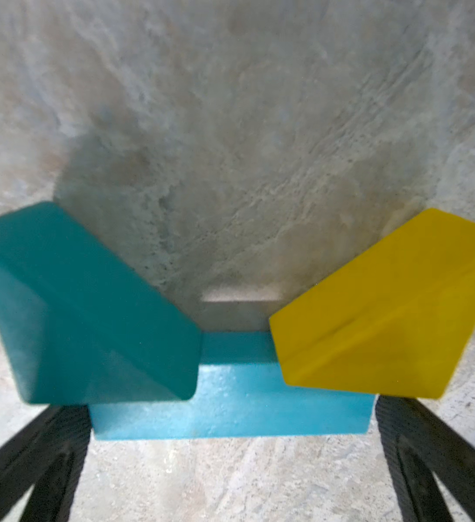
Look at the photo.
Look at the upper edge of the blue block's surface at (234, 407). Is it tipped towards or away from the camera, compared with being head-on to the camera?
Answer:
towards the camera
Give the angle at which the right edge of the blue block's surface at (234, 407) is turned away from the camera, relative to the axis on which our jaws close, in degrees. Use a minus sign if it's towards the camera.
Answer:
3
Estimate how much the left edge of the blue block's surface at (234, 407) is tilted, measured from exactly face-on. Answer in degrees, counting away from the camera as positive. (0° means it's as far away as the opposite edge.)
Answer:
-5
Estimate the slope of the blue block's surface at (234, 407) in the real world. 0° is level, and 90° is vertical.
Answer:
4°
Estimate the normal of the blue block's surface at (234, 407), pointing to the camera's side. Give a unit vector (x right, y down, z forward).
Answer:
(0.07, 0.39, -0.92)
